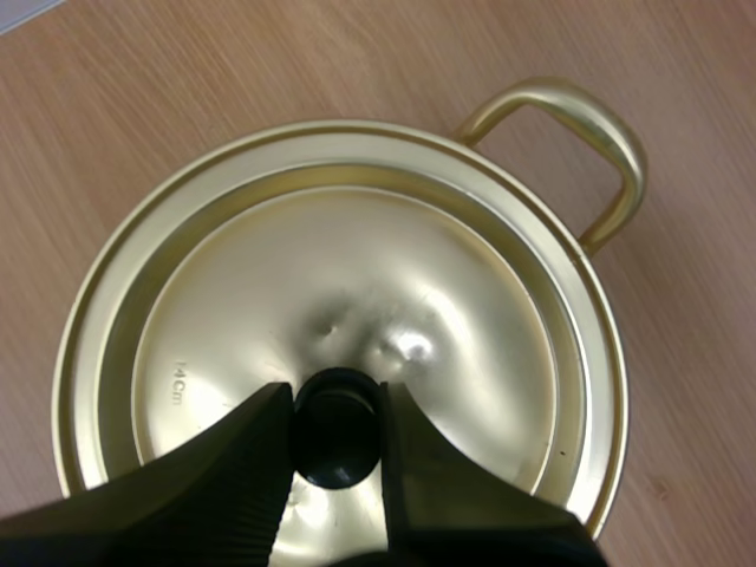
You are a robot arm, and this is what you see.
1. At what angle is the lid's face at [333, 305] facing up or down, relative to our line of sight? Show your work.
Normal (right, down, forward): x=-0.03, y=0.04, z=-1.00
Result: 5° down.
